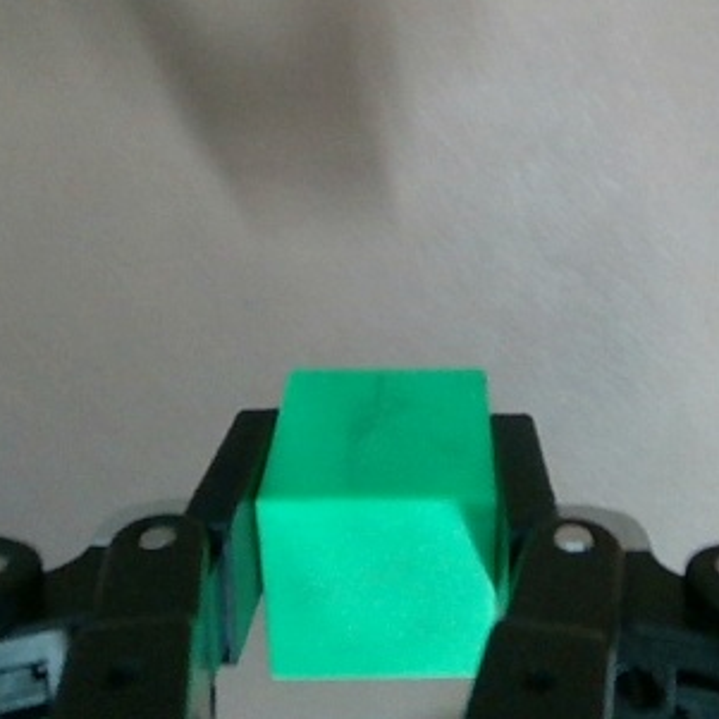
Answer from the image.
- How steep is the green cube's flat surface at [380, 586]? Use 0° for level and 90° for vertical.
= 6 deg
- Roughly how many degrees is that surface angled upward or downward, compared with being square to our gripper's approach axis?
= down by 12 deg
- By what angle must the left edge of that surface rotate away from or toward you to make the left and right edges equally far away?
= turn it toward me by 2 deg
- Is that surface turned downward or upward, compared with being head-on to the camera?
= down
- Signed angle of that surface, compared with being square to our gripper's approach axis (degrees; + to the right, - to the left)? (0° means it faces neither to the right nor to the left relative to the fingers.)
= 1
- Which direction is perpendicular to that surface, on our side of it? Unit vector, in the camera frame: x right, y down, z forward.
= [-0.06, 0.49, -0.87]
